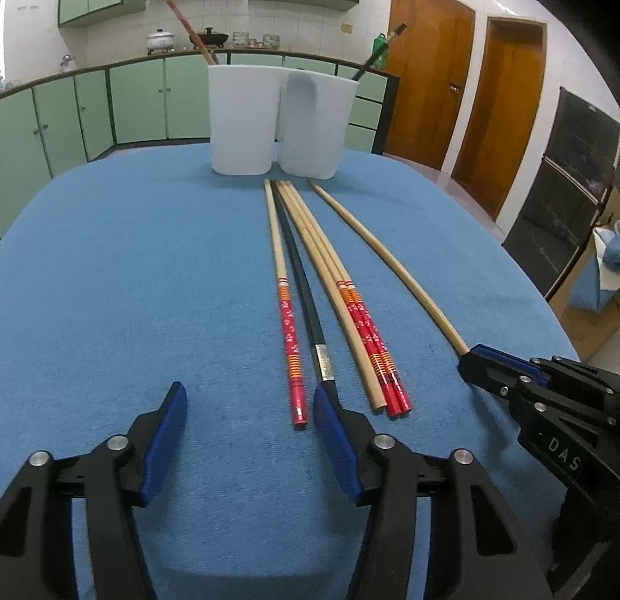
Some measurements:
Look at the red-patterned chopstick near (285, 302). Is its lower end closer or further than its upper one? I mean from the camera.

closer

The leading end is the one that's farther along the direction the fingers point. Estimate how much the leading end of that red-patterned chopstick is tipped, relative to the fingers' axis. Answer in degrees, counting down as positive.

-35

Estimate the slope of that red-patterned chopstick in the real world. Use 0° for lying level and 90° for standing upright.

0 degrees

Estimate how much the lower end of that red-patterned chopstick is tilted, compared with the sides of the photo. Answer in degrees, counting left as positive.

-8

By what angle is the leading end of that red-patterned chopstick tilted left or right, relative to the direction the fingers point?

1 degree left

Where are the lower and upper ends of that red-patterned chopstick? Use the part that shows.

(300, 426) and (266, 179)

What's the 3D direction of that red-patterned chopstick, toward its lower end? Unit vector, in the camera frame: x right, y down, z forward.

[0.16, 0.74, -0.66]

